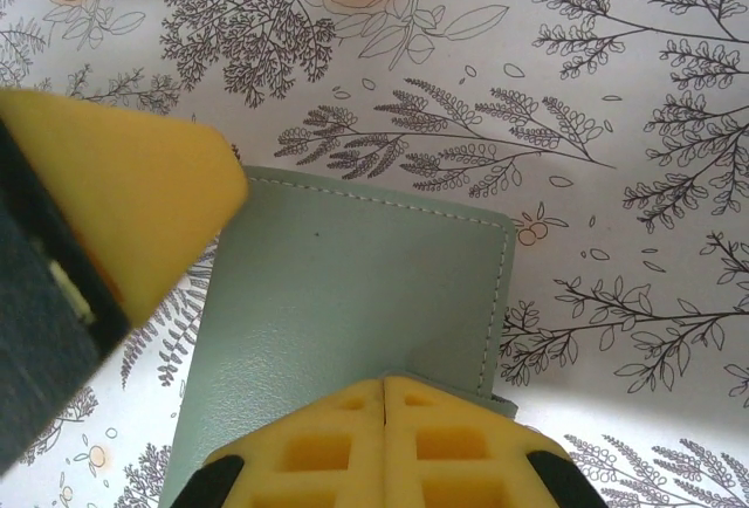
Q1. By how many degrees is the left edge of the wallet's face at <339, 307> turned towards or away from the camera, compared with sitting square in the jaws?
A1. 3 degrees away from the camera

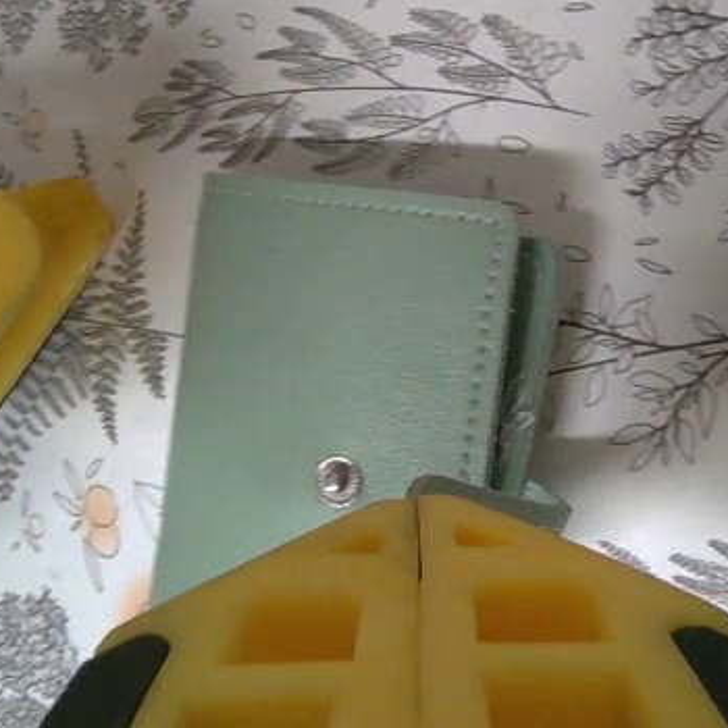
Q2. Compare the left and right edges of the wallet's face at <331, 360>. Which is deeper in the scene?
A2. The left edge

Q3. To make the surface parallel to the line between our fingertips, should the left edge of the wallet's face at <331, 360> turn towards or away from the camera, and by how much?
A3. Turn it 28 degrees towards the camera

